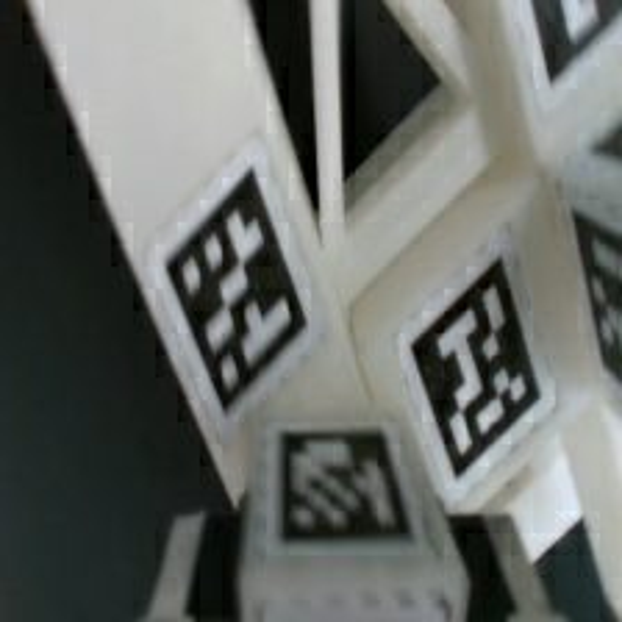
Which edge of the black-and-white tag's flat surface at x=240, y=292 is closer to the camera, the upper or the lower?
upper
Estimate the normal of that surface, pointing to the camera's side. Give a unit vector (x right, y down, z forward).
x=0.04, y=0.30, z=-0.95
